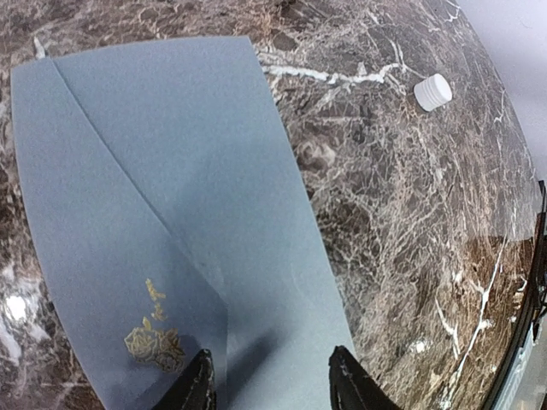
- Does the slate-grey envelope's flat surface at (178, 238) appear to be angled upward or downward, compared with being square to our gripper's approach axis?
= up
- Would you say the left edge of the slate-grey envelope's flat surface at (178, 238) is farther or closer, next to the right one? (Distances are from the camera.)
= closer
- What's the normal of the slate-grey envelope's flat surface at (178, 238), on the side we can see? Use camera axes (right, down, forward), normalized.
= [0.46, -0.17, -0.87]
